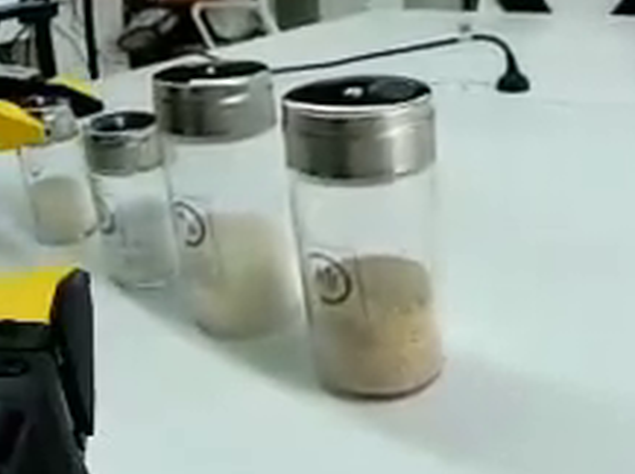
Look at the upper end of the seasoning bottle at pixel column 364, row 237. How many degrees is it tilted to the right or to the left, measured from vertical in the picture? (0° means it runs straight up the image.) 6° to the left
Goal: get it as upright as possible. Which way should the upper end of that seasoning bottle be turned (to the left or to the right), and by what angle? turn it 1° to the right
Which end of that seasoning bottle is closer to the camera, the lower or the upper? the upper end
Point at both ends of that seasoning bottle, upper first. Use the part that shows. column 348, row 77 and column 384, row 396
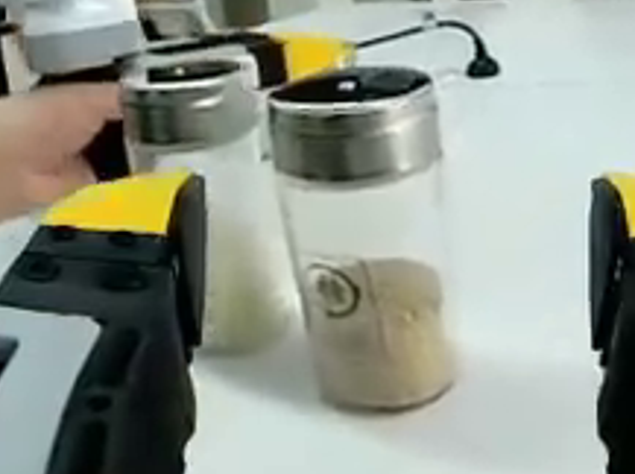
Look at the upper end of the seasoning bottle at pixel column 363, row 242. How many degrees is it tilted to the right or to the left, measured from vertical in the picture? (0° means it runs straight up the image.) 7° to the left
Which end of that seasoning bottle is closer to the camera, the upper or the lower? the upper end
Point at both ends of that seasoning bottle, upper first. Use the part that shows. column 344, row 70 and column 386, row 410
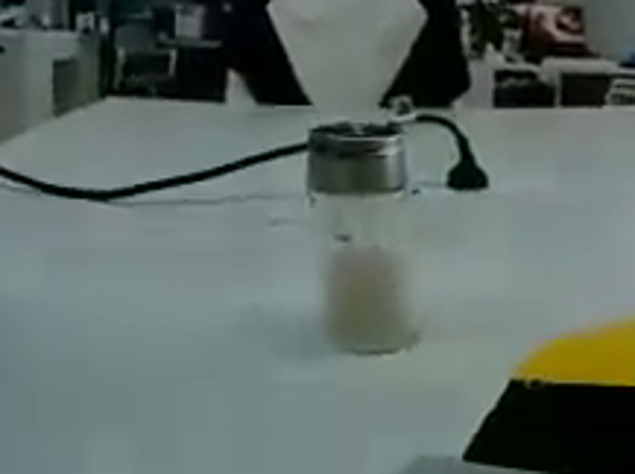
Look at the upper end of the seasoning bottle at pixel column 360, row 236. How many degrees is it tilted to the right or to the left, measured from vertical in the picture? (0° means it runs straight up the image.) 6° to the left
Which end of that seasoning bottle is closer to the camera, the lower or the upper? the upper end
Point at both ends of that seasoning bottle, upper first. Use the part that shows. column 354, row 120 and column 377, row 351
